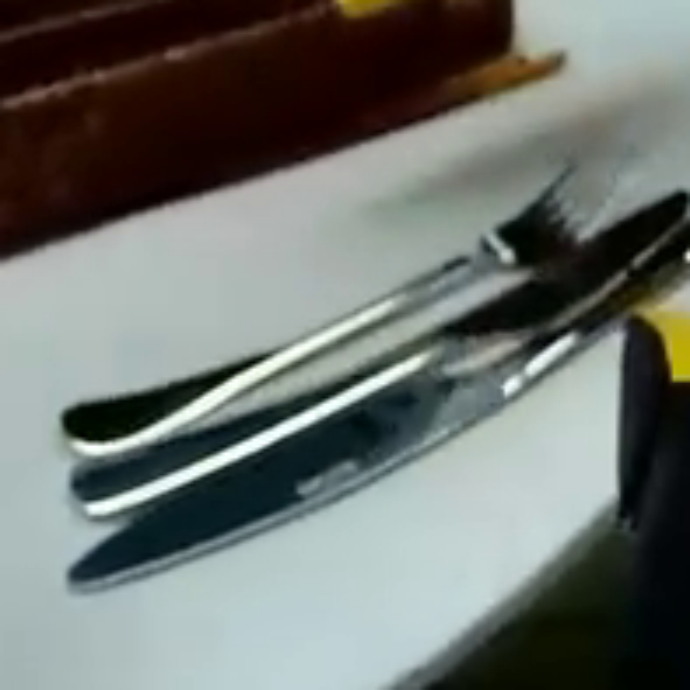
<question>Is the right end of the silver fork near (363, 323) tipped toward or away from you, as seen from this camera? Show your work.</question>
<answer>Ends: right (639, 165); left (68, 442)
Axis, left to right (right, down, forward): [0.82, -0.39, 0.42]
Result: Away.</answer>
